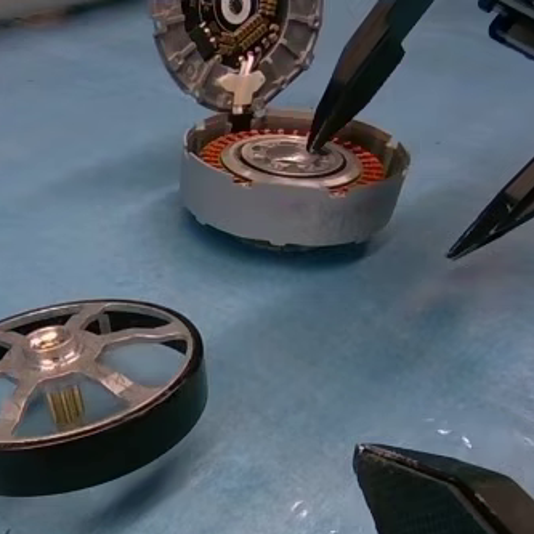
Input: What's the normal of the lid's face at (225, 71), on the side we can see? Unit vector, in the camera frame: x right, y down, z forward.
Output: x=0.52, y=0.04, z=-0.85
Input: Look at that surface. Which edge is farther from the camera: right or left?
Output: Right.
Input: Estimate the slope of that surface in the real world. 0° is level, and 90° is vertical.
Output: 61°.
